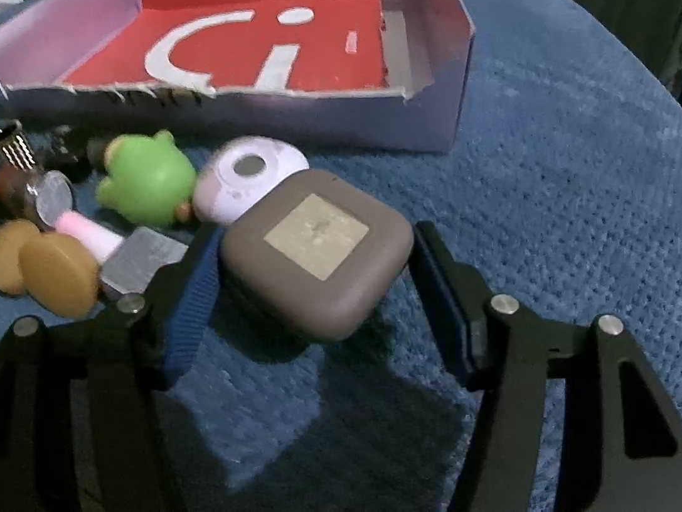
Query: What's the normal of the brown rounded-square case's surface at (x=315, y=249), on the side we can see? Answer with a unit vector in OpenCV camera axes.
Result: x=0.03, y=-0.49, z=-0.87
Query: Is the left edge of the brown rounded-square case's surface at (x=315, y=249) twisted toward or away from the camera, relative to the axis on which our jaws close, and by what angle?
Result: Away from the camera by 1°.
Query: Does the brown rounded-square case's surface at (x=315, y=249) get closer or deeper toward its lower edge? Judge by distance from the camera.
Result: Closer.
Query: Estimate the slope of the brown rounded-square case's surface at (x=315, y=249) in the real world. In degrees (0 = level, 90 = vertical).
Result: 3°.
